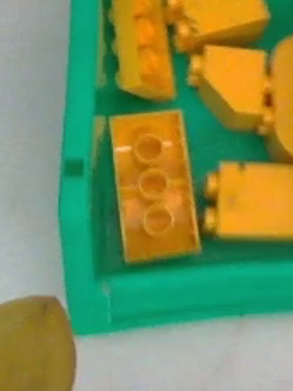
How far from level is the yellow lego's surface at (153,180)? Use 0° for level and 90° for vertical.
2°
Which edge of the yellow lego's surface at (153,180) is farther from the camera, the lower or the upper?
upper
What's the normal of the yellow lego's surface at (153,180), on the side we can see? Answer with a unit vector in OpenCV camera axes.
(-0.01, -0.18, -0.98)
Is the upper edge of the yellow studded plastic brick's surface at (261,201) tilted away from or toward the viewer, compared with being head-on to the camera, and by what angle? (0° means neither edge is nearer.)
away by 9°
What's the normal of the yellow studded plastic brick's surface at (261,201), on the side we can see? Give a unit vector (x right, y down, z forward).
(0.04, -0.15, -0.99)
